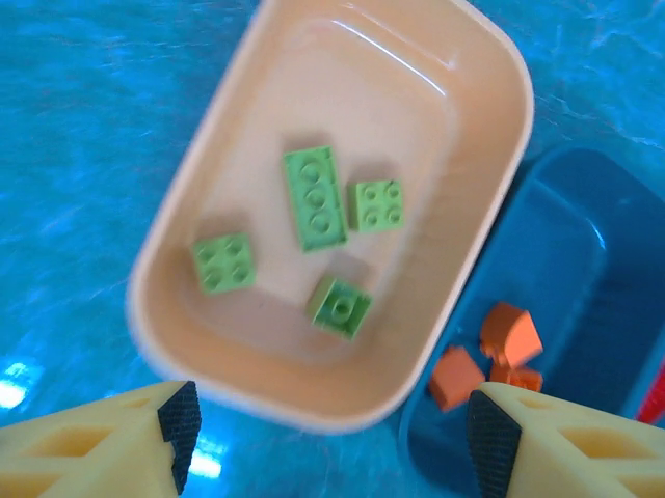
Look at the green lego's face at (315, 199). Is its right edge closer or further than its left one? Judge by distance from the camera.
Further
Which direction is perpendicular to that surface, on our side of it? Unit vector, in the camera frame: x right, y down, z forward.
x=0.22, y=0.10, z=-0.97
